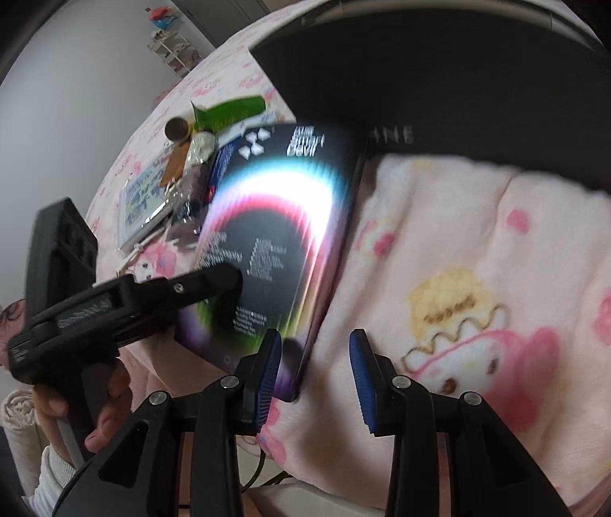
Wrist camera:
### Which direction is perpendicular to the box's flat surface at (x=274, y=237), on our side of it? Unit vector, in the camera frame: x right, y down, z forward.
[-0.35, -0.23, -0.91]

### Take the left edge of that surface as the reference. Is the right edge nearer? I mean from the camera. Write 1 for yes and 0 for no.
1

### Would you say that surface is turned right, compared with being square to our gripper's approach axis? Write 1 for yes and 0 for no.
0

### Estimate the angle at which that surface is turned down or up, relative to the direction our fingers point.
up by 26 degrees

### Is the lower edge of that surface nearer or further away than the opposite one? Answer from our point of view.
nearer

